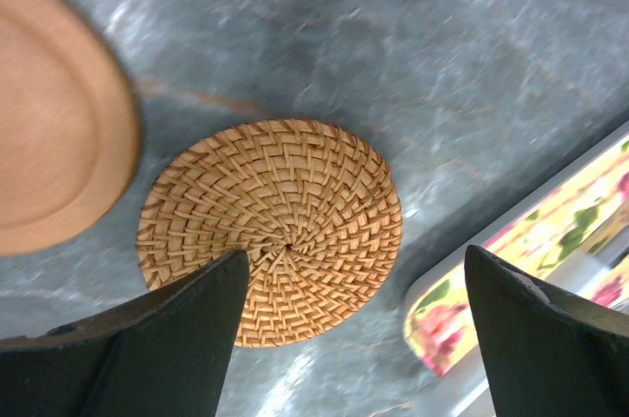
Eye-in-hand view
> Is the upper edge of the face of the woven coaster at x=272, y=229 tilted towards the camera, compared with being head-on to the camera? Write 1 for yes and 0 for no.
1
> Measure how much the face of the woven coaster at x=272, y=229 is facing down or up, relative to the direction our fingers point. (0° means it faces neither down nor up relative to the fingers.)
24 degrees up
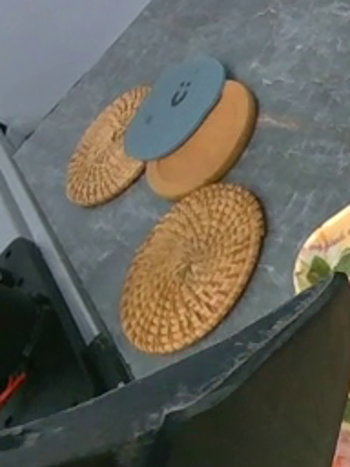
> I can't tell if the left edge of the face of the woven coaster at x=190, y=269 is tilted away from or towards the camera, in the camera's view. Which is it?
Away
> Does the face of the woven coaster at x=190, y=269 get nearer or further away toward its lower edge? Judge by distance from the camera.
Nearer
